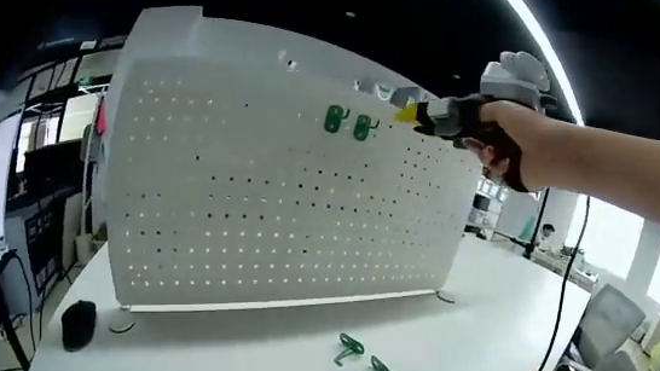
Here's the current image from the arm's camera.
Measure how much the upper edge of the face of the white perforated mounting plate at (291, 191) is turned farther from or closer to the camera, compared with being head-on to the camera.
Closer to the camera by 10°
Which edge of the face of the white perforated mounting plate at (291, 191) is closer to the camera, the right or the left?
The left edge
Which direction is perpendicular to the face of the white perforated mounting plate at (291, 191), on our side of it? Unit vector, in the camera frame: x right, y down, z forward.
x=0.40, y=0.15, z=-0.90
